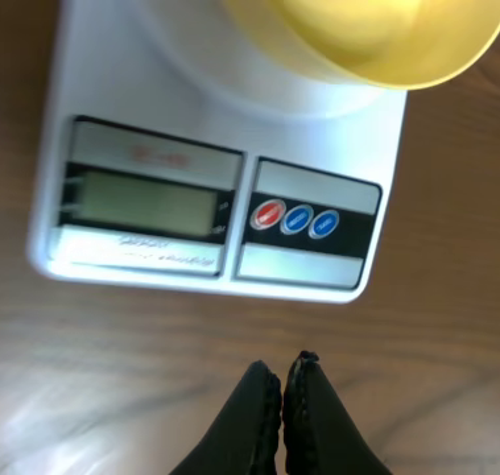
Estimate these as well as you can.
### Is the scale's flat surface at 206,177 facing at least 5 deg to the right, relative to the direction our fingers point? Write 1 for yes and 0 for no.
1

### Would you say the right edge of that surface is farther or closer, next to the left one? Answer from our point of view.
farther

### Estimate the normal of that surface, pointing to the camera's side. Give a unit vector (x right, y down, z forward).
x=0.32, y=0.19, z=-0.93

